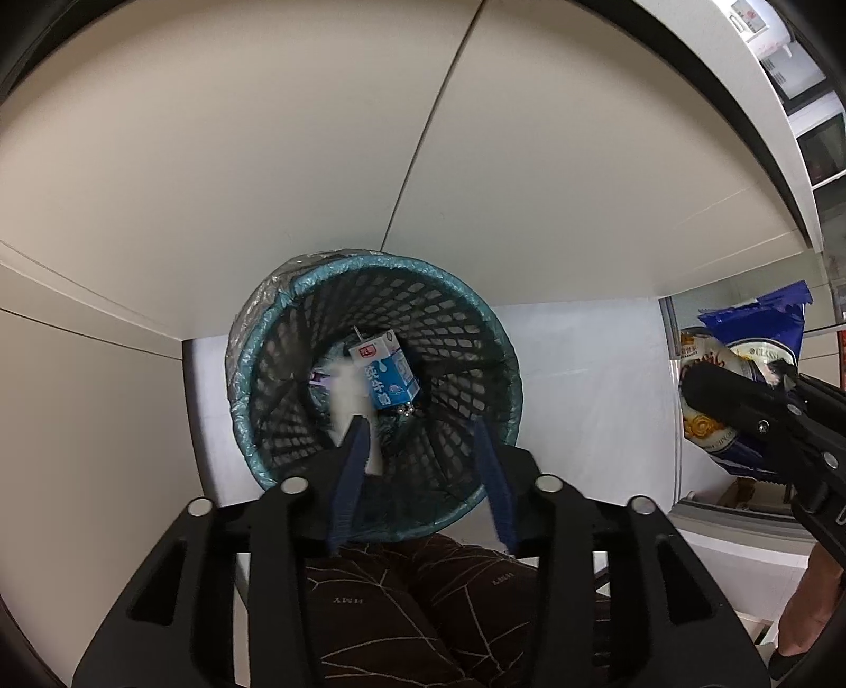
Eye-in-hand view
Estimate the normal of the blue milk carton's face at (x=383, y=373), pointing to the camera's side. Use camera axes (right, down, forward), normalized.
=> x=-0.18, y=0.24, z=-0.95
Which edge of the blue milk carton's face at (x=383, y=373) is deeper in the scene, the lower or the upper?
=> Lower.
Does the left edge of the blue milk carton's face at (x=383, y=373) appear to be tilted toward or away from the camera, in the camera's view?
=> Away.
